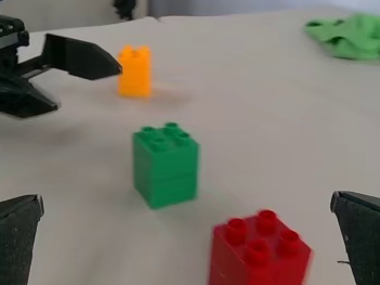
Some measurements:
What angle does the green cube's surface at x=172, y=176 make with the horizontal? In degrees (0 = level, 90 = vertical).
88°
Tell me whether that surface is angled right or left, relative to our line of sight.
Right
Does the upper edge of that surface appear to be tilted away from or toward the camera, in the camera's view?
Toward the camera
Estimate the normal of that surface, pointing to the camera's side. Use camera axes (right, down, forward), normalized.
x=0.44, y=0.38, z=-0.81
